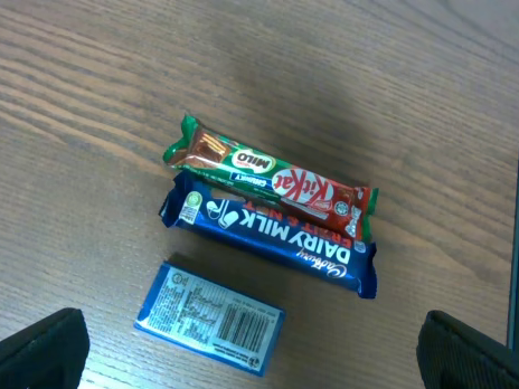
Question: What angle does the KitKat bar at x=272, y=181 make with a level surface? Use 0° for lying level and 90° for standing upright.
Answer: 1 degree

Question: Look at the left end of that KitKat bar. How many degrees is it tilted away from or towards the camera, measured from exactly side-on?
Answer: 5 degrees towards the camera

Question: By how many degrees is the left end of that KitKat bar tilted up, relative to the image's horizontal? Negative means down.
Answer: 22

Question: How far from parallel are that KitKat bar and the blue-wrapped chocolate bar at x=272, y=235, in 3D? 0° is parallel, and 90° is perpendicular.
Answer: 1 degree

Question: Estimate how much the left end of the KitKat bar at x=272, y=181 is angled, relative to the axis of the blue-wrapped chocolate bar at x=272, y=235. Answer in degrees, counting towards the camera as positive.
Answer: -1

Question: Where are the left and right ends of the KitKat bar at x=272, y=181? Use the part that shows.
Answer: x=169, y=139 and x=377, y=224

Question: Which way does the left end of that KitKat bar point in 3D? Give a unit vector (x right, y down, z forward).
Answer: x=-0.92, y=-0.38, z=-0.07

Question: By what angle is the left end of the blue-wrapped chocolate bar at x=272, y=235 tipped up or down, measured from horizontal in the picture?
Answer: 21 degrees up

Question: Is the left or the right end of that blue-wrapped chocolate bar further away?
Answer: The right end

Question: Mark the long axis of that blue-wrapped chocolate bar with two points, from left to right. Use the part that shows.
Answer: x=167, y=195 and x=382, y=277

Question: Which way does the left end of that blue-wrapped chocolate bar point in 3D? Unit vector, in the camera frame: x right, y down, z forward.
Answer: x=-0.93, y=-0.36, z=-0.08

